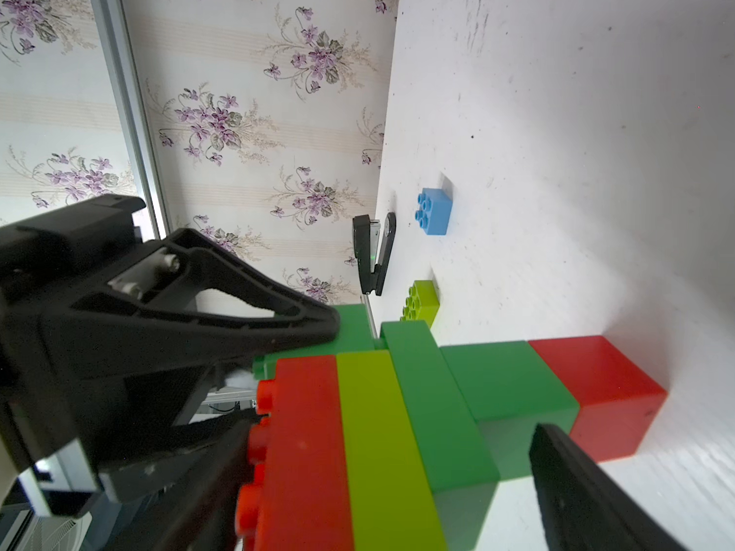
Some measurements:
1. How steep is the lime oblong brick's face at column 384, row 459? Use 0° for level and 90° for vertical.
88°
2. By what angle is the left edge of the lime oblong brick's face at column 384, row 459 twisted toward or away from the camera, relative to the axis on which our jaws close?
toward the camera by 5°
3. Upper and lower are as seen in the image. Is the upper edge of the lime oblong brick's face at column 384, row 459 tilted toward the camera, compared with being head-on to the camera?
no
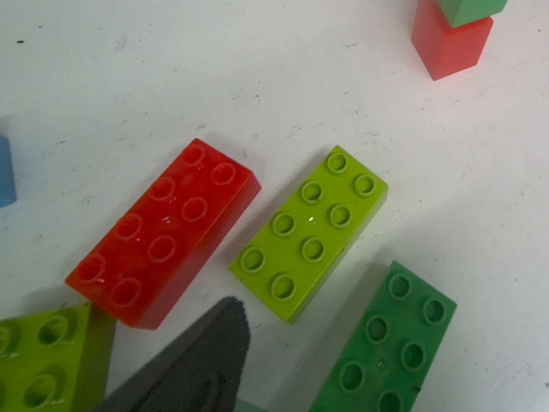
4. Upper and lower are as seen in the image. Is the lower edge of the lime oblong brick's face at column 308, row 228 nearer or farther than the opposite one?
nearer
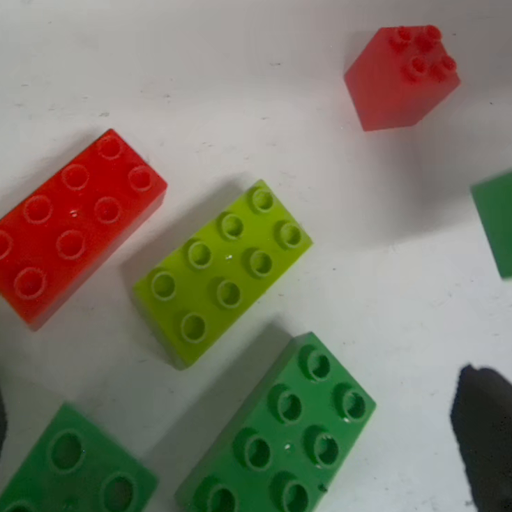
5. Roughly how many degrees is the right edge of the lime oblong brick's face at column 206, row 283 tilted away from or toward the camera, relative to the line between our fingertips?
away from the camera by 16°
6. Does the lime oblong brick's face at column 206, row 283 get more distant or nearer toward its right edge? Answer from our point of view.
more distant
